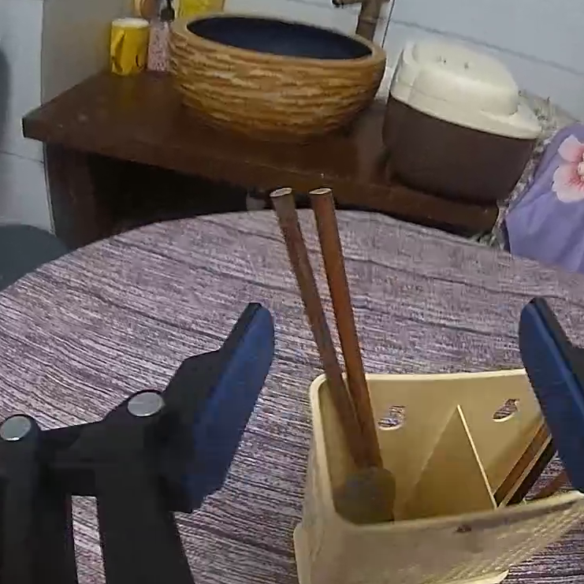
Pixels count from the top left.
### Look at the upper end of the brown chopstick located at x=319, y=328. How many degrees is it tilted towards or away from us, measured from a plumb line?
10 degrees away from us

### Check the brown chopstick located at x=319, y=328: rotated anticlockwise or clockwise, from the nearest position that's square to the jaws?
anticlockwise

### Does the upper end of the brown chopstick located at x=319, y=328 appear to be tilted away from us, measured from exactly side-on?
no

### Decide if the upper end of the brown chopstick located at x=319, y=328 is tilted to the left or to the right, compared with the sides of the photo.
to the left

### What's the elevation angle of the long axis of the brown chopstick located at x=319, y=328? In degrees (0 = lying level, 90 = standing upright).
65 degrees

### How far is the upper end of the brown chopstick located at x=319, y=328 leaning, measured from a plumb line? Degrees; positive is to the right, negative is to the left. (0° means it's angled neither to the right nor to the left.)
-24

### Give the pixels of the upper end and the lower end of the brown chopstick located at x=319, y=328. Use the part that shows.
x=282, y=188 and x=363, y=465

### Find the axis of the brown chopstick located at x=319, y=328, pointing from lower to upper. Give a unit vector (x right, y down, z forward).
[-0.25, -0.87, -0.43]

